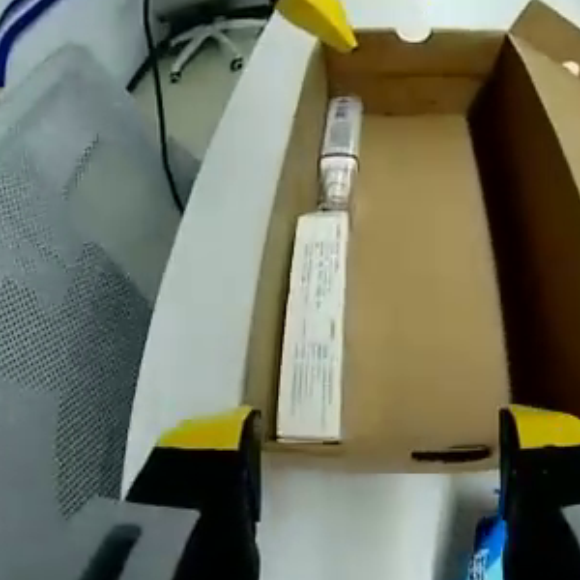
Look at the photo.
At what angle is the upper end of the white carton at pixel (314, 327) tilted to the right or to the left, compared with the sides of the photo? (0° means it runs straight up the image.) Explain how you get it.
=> Ends: upper (324, 211); lower (307, 441)
Result: To the right by 4 degrees.
